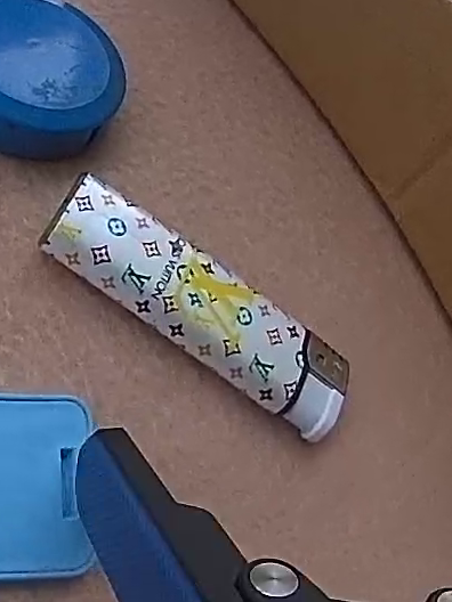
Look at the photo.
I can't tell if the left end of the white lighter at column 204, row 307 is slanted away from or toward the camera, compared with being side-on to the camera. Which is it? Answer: Toward
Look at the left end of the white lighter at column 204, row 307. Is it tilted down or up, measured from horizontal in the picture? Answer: Up
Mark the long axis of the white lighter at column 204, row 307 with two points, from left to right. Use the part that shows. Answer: column 60, row 205 and column 342, row 414
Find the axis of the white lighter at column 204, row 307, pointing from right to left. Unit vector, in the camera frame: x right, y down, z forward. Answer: (-0.79, -0.56, -0.26)
